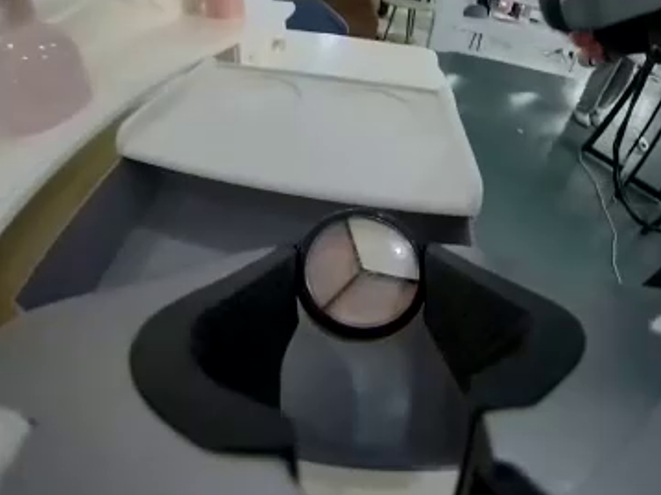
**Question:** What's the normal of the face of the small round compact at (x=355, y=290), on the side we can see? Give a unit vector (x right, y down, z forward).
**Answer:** [-0.09, -0.16, -0.98]

